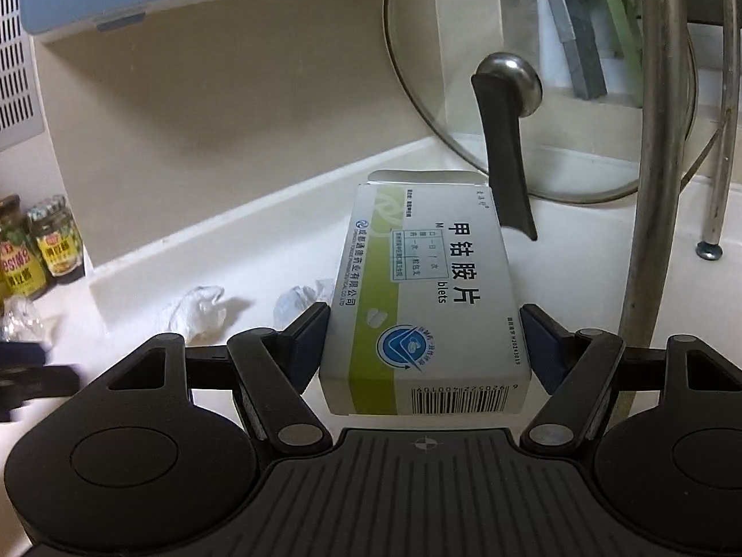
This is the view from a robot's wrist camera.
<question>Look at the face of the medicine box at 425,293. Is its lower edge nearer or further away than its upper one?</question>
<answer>Nearer.</answer>
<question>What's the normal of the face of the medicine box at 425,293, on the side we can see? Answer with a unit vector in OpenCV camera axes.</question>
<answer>x=-0.10, y=-0.72, z=-0.68</answer>
